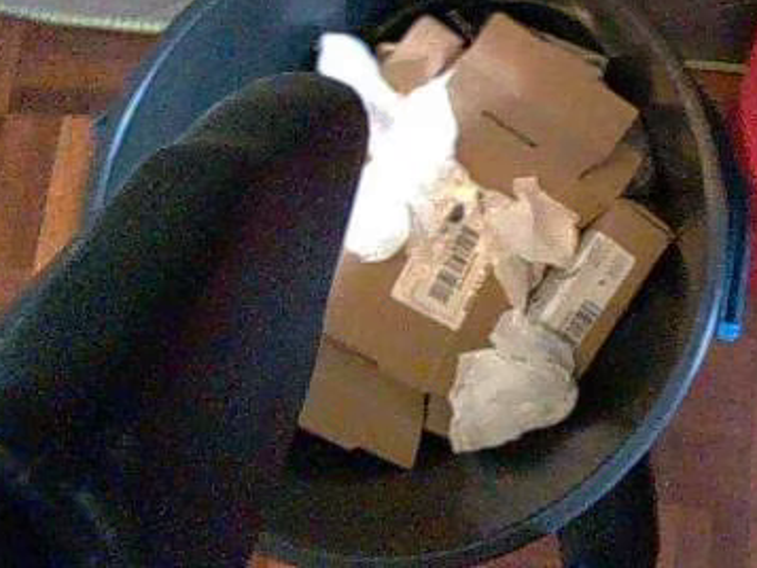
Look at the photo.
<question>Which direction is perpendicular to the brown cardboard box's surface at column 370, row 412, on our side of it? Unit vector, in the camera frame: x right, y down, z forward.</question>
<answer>[0.50, -0.65, -0.58]</answer>
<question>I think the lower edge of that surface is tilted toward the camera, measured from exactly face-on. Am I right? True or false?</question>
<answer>true</answer>
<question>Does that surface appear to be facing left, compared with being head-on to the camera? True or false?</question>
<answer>false</answer>
